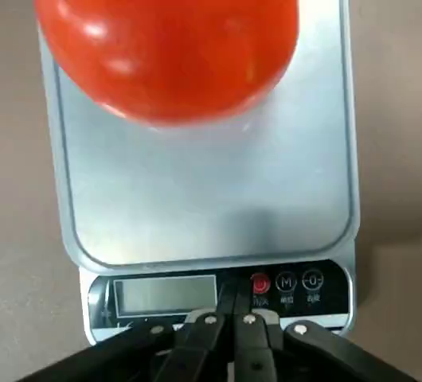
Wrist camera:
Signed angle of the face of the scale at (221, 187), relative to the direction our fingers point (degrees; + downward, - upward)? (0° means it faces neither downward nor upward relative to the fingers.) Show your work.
Normal (right, down, forward): (-0.10, 0.04, -0.99)
Fingers: (0.16, -0.11, 0.98)
Result: -4
